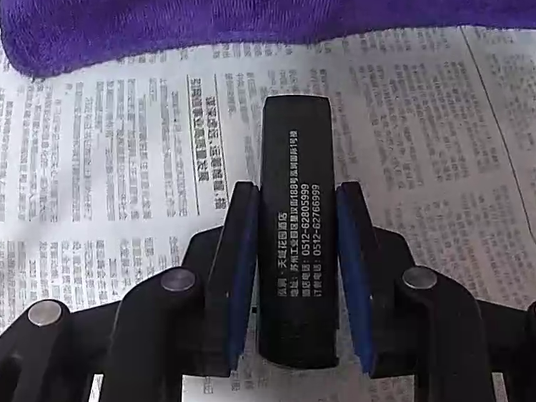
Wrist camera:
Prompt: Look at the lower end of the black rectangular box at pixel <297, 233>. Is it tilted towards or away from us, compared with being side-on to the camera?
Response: Towards

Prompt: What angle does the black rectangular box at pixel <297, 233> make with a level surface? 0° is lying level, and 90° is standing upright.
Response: 1 deg

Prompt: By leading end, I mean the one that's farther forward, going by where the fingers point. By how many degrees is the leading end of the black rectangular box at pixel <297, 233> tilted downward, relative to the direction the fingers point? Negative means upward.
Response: -46

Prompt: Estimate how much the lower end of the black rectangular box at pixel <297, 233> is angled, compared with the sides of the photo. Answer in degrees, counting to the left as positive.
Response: -1

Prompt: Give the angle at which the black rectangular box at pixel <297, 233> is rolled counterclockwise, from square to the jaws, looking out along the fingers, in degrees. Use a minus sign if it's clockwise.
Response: 1

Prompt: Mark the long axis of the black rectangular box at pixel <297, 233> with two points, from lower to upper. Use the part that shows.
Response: <298, 370> and <295, 94>

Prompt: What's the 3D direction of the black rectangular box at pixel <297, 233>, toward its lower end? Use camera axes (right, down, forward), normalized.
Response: x=-0.01, y=0.97, z=-0.22

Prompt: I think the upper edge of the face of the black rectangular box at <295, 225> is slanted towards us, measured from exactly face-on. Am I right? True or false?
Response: False

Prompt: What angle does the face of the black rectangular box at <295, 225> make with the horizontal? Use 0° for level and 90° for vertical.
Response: 9 deg

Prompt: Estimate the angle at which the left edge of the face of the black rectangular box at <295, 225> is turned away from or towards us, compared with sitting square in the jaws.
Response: 1 deg towards

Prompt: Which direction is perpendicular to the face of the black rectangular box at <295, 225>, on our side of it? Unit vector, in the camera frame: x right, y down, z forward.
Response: x=-0.03, y=-0.22, z=-0.97

